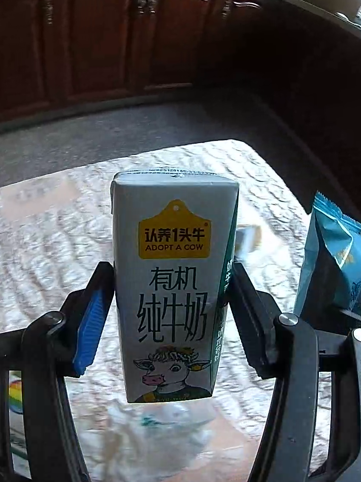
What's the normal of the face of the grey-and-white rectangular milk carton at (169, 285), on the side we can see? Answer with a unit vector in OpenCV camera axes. (0.10, 0.30, -0.95)
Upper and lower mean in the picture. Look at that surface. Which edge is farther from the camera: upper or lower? The lower edge.
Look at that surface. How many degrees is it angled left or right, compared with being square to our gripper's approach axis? 3° right.
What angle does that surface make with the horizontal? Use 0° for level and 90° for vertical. 47°.
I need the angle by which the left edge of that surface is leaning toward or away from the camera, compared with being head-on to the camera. 4° toward the camera.
